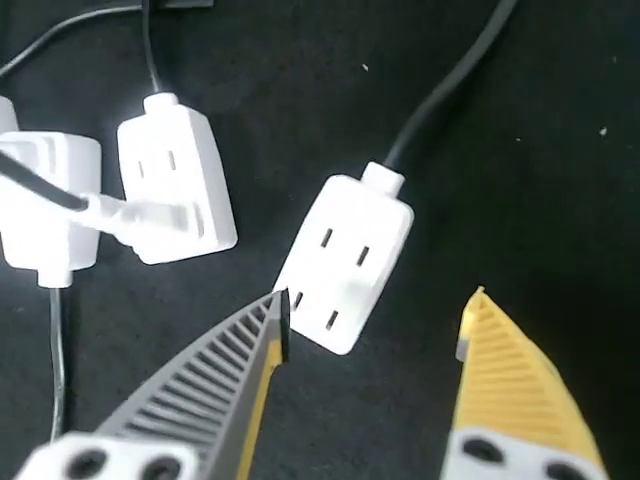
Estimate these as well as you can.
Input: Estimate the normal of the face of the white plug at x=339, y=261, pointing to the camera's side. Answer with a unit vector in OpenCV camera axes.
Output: (-0.24, -0.02, -0.97)
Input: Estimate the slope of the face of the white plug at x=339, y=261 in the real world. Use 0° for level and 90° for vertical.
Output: 3 degrees.
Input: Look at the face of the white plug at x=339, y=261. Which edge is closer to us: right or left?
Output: The right edge.
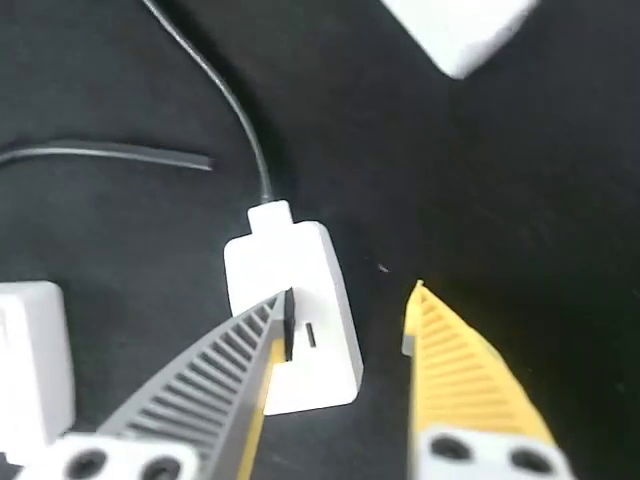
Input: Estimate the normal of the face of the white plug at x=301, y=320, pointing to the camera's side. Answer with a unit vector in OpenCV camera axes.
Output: (-0.12, 0.02, -0.99)
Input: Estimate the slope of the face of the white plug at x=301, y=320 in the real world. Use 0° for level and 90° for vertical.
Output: 6 degrees.
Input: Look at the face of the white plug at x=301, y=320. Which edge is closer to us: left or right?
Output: The right edge.
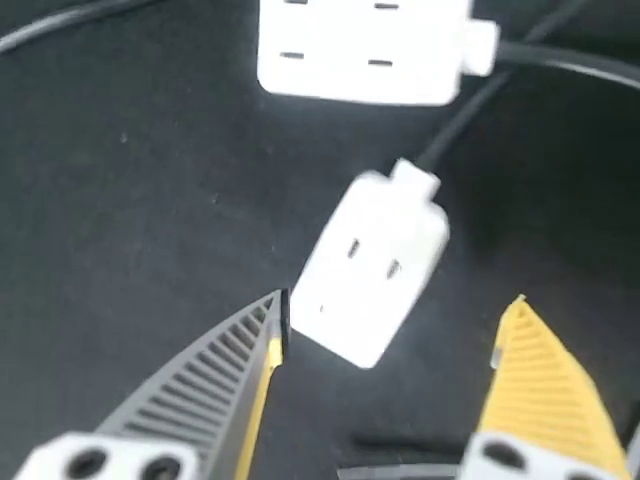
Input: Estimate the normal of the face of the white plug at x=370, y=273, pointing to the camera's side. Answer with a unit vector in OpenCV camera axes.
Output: (-0.25, 0.15, -0.96)
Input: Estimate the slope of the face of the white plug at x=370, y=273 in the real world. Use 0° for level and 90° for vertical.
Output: 8 degrees.
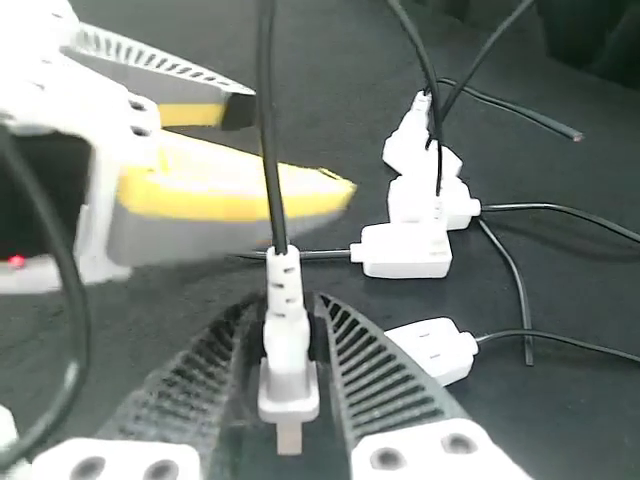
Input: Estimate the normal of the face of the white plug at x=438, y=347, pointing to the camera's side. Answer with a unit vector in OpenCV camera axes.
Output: (0.00, -0.66, -0.75)
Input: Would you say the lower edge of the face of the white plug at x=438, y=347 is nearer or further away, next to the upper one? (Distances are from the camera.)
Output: Nearer.
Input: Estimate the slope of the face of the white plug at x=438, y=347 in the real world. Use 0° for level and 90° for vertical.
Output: 5 degrees.
